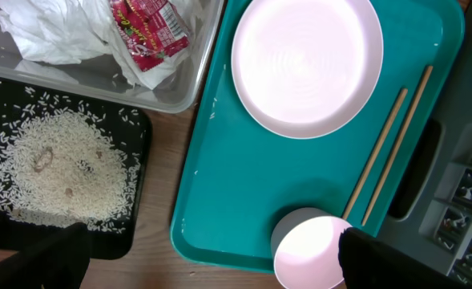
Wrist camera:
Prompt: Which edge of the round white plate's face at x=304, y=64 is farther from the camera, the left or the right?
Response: the right edge

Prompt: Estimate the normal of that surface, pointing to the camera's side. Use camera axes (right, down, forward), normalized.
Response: (0.23, 0.22, -0.95)

